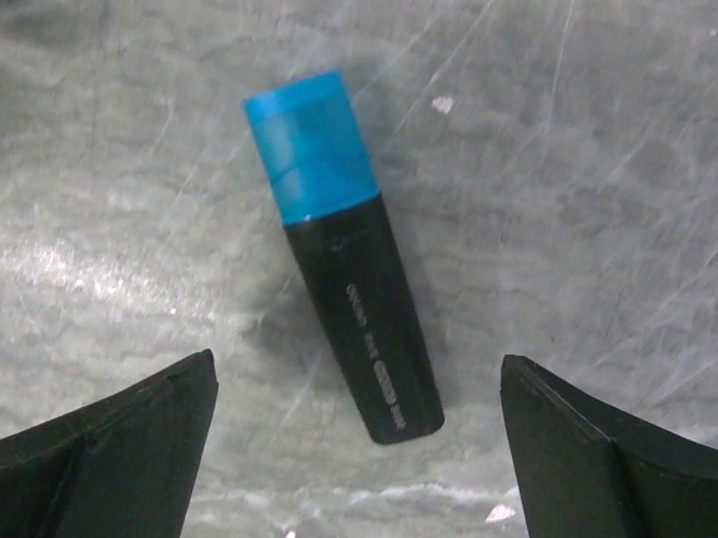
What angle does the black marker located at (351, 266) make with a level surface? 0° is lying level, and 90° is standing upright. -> 2°
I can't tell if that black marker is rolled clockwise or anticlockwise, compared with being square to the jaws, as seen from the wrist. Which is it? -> anticlockwise
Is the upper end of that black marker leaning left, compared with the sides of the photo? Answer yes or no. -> yes
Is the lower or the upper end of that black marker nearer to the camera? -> upper
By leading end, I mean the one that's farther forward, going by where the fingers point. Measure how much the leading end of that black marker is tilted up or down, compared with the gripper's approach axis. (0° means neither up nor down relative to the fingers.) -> 61° up
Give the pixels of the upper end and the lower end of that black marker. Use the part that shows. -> (291, 83) and (408, 441)
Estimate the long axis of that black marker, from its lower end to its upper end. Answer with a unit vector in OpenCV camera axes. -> x=-0.30, y=-0.91, z=-0.29
